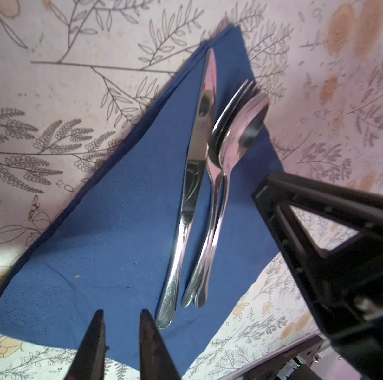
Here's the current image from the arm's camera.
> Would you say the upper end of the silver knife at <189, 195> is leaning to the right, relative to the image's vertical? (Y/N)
Y
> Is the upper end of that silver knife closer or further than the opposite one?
Closer.
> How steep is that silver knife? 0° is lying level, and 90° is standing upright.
0°.
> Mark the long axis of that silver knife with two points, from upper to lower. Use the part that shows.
<217, 48> and <163, 330>
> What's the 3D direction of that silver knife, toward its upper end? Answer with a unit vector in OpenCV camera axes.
[0.18, -0.95, -0.24]
